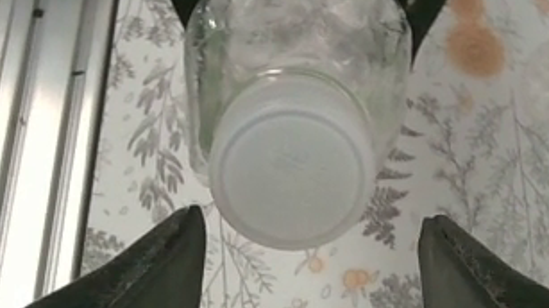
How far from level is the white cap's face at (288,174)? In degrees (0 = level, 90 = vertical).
40 degrees
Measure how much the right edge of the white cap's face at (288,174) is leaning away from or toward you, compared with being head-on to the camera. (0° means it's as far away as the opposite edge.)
1 degree away from me
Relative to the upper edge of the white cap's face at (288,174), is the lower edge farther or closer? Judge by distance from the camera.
Farther
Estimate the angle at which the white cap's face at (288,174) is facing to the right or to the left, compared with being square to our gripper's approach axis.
4 degrees to the right
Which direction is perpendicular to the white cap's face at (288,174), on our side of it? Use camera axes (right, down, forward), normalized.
[0.00, 0.35, -0.94]
